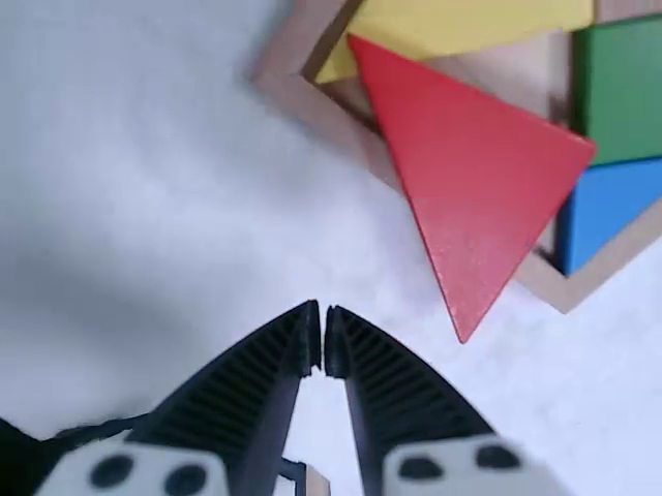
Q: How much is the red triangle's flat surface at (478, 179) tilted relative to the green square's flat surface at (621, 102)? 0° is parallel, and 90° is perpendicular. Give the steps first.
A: Normal (right, down, forward): (-0.12, 0.36, -0.92)
Other normal: (-0.03, 0.39, -0.92)
Result: 6 deg
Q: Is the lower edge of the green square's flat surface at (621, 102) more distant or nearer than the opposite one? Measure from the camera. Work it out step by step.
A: Normal (right, down, forward): (-0.03, 0.39, -0.92)
Result: more distant
